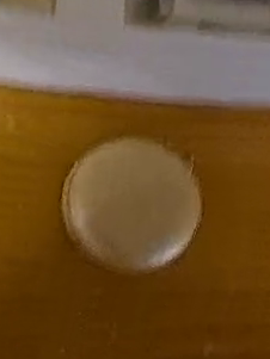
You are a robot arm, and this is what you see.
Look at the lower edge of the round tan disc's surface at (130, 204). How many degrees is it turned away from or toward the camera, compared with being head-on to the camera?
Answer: Toward by 6 degrees.
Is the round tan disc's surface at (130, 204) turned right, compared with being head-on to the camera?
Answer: Yes.
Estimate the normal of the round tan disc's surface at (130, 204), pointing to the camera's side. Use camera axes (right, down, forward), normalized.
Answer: (0.32, -0.13, -0.94)
